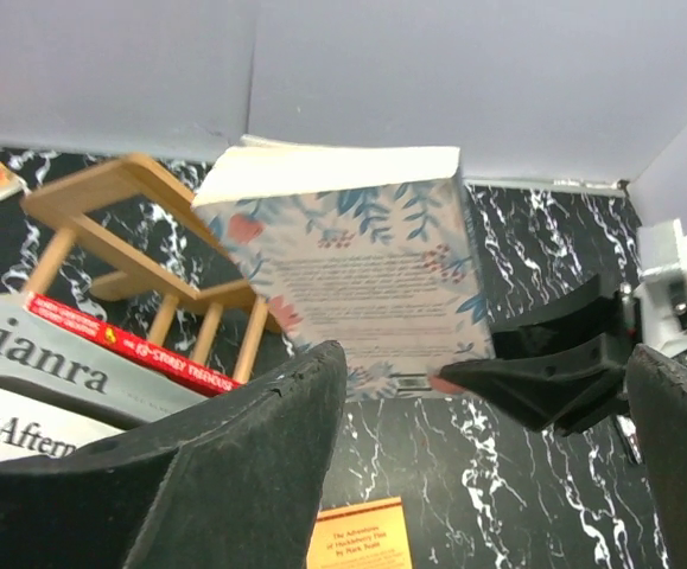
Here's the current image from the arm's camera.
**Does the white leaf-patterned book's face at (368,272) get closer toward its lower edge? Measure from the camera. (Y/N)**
N

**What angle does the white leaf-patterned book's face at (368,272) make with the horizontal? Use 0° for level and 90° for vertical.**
85 degrees

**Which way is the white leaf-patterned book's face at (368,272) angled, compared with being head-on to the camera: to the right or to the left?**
Left

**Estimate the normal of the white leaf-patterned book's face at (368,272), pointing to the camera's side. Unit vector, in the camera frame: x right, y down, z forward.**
x=-0.20, y=0.75, z=-0.63

